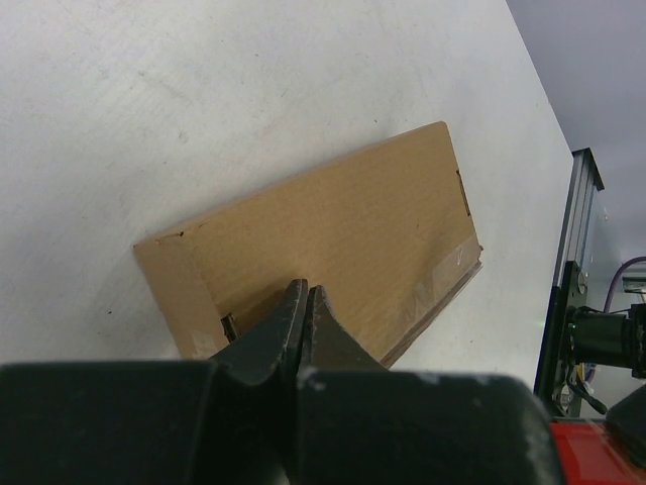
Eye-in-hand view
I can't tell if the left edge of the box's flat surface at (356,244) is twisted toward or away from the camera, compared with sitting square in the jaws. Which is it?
toward
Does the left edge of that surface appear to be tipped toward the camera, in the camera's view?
yes
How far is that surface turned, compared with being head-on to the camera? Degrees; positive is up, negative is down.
7
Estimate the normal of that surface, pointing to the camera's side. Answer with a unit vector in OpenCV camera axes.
x=0.69, y=-0.08, z=-0.72
